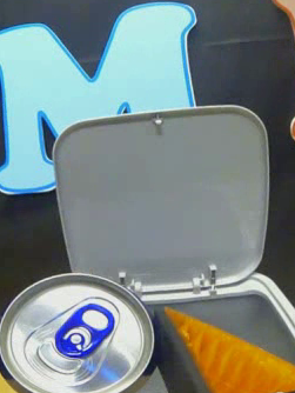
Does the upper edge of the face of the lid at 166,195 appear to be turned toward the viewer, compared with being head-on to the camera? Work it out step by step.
Normal (right, down, forward): (0.03, 0.36, -0.93)
Result: Yep
